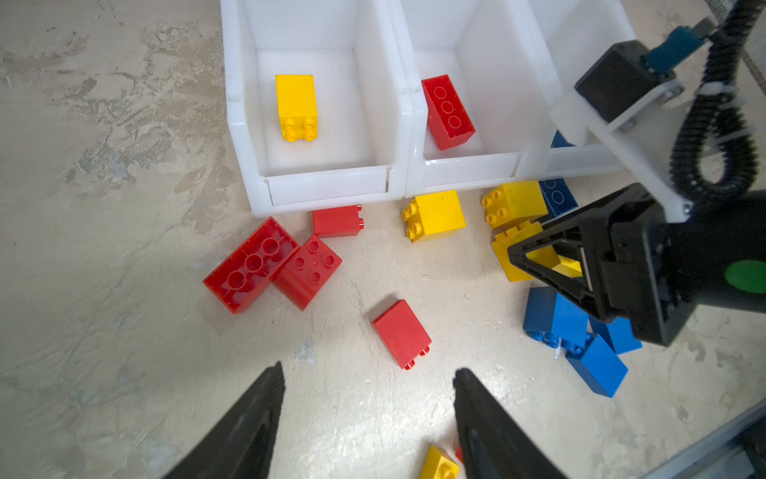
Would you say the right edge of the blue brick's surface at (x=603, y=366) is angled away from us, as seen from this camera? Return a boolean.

true

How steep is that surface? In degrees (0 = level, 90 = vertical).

1 deg

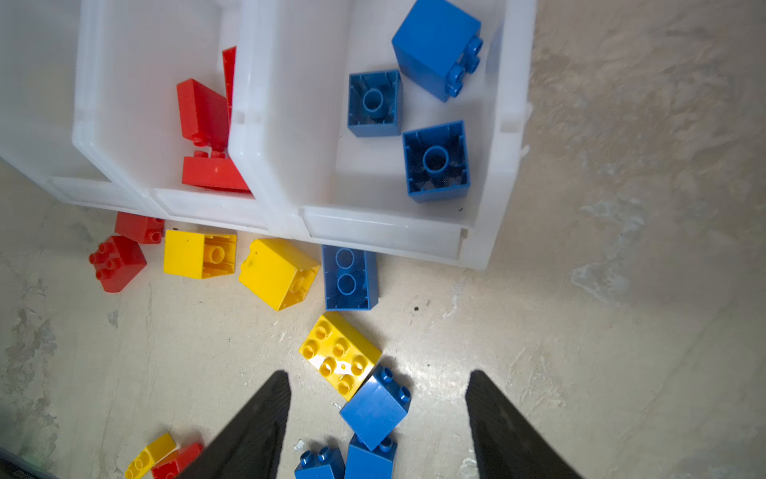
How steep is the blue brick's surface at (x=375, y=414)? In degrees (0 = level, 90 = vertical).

1 deg

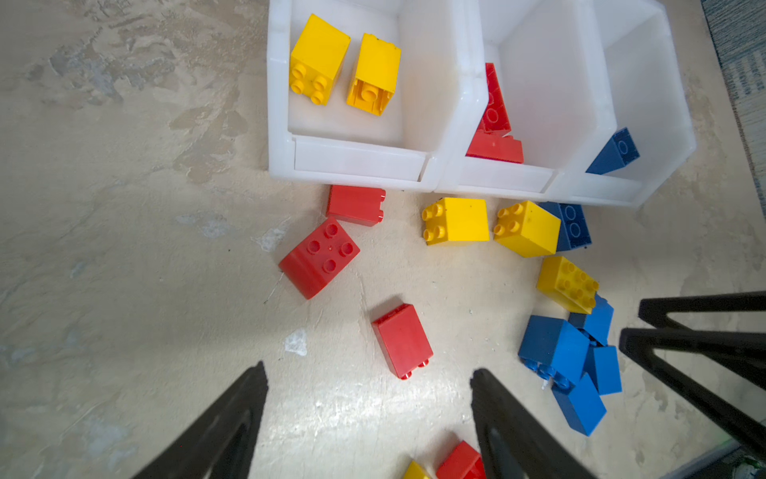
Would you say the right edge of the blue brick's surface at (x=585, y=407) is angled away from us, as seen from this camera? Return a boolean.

true

